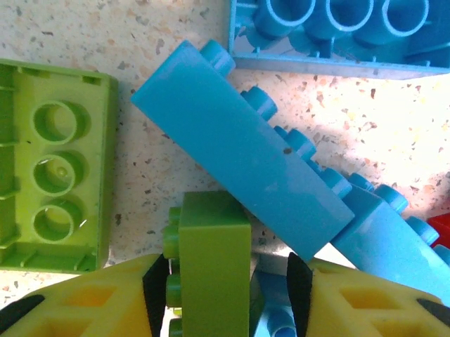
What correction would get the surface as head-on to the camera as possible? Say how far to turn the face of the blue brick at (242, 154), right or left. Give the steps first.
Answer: Normal (right, down, forward): (0.09, 0.22, -0.97)
Result: turn it left by 9 degrees
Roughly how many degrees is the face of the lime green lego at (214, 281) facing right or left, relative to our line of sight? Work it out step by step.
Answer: Normal (right, down, forward): (0.10, 0.21, -0.97)
Result: right by 5 degrees
